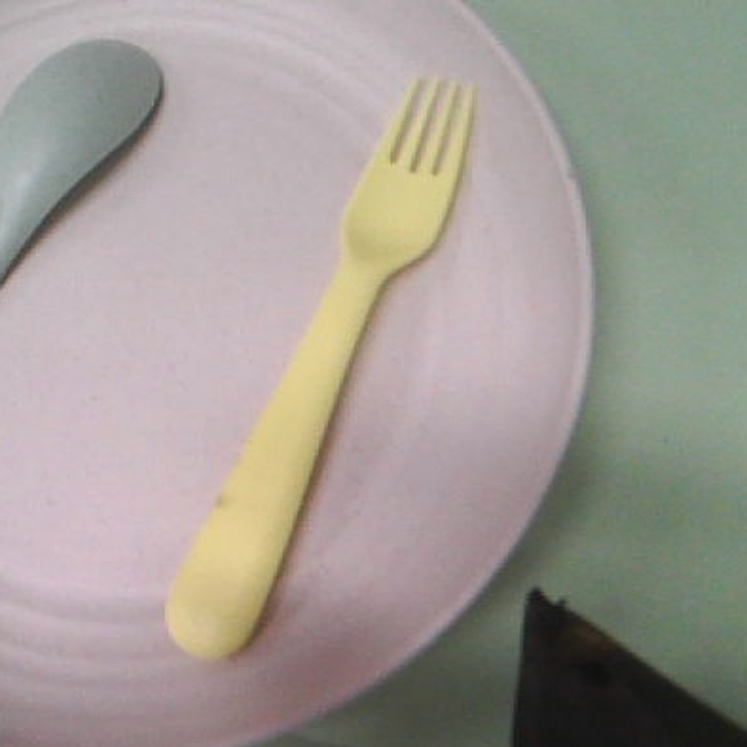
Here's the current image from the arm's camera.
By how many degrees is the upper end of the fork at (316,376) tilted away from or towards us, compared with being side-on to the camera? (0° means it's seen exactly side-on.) Away from us by 22°
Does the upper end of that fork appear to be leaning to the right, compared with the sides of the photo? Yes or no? Yes
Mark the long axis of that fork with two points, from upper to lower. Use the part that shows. (452,79) and (191,654)
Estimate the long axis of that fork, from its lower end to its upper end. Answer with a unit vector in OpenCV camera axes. (0.37, -0.86, 0.36)
